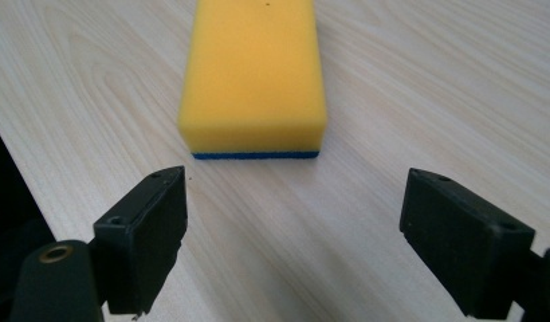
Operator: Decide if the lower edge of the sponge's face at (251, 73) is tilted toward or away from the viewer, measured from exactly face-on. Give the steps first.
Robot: Normal (right, down, forward): x=0.00, y=-0.42, z=-0.91
Result: Toward
